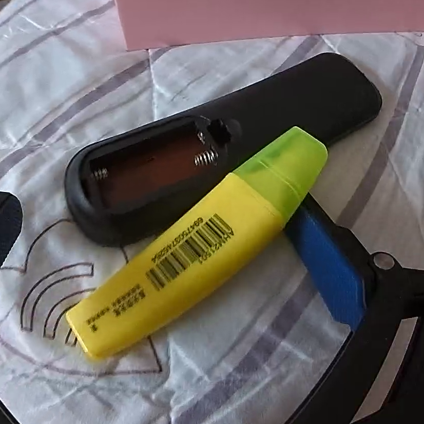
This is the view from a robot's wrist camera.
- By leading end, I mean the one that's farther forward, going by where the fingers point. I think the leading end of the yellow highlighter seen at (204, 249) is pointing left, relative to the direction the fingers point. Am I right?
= Nope.
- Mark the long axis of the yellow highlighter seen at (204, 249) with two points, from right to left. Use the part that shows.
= (315, 137) and (76, 341)
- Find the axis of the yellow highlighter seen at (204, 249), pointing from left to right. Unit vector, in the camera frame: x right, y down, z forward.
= x=0.73, y=-0.66, z=0.14
